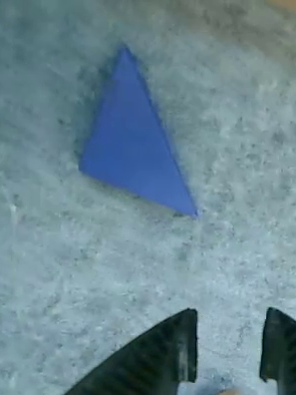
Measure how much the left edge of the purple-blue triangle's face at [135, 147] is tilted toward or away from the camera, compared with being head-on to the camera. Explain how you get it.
Normal (right, down, forward): x=-0.05, y=0.10, z=-0.99
Result: away from the camera by 4°
